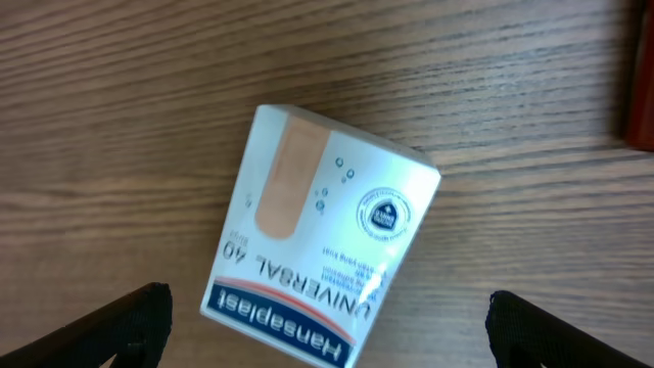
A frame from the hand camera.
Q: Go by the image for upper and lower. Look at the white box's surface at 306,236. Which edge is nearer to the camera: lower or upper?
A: The upper edge
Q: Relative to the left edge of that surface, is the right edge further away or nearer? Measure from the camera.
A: Nearer
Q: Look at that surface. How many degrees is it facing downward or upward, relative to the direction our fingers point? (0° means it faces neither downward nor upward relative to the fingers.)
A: Upward by 15 degrees
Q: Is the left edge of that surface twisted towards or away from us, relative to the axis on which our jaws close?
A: Away from us
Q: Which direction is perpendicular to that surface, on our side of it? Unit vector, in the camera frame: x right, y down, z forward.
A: (-0.20, 0.18, -0.96)
